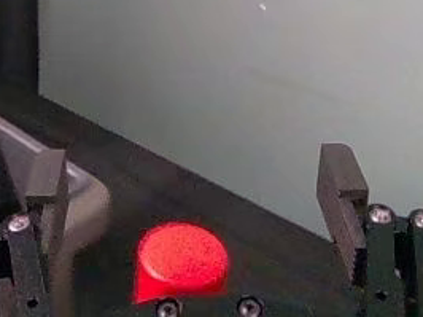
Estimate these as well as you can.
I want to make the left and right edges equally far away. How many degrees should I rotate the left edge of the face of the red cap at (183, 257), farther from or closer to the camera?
turn it farther from the camera by 5 deg

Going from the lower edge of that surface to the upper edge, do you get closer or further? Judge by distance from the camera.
further

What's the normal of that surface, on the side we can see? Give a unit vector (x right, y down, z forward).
(0.08, -0.80, -0.60)

